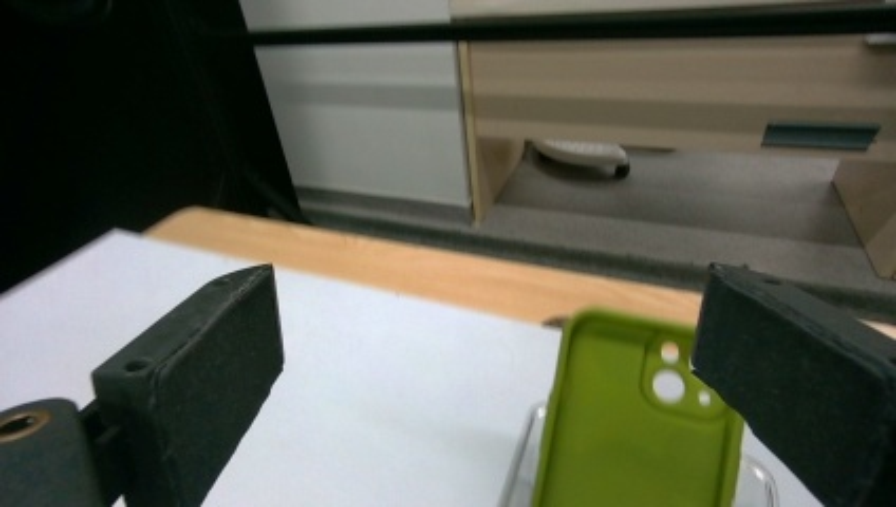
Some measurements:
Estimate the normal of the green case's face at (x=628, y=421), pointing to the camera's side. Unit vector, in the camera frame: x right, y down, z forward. (-0.33, -0.16, -0.93)
